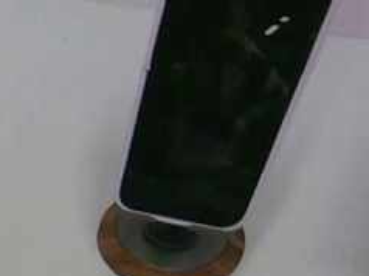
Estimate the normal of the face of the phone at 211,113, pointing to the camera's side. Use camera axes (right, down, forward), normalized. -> (-0.11, 0.36, -0.93)
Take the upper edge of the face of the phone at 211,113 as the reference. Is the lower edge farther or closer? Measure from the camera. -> Farther.
